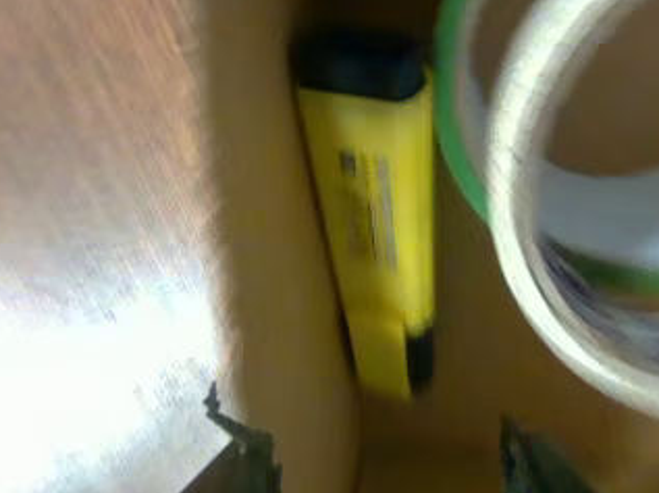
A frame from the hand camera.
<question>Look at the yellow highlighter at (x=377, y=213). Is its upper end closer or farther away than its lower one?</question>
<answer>Closer</answer>
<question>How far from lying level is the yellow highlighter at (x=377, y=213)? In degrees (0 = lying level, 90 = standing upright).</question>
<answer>10 degrees</answer>
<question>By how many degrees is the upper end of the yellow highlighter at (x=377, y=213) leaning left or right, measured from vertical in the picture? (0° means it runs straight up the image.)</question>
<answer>Left by 7 degrees</answer>
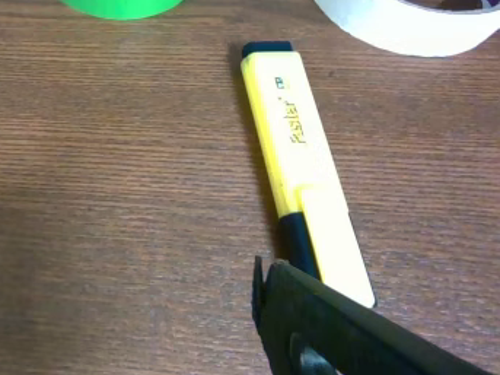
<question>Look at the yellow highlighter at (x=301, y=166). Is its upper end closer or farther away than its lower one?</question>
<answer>Farther away</answer>
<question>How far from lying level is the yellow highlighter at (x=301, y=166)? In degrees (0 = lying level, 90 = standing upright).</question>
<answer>1 degree</answer>
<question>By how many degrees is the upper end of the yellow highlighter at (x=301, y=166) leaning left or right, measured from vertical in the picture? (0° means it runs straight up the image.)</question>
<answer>Left by 16 degrees</answer>
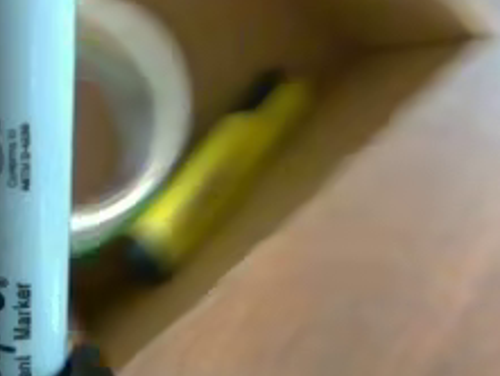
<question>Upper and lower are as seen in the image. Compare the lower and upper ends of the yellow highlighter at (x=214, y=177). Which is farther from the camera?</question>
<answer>The upper end</answer>
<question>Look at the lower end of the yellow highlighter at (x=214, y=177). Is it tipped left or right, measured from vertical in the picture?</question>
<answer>Left</answer>
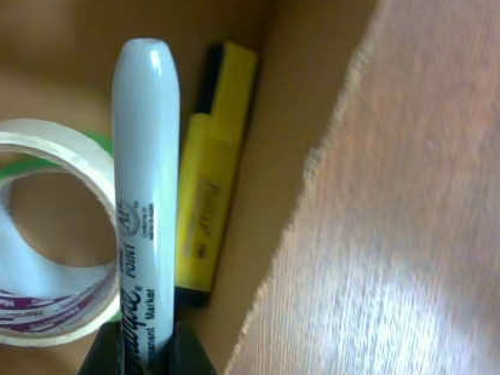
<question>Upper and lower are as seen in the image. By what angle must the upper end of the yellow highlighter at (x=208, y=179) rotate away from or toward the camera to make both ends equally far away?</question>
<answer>Turn it toward the camera by 4 degrees</answer>
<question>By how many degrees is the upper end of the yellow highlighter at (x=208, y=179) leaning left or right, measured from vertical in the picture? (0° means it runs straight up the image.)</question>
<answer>Right by 10 degrees</answer>
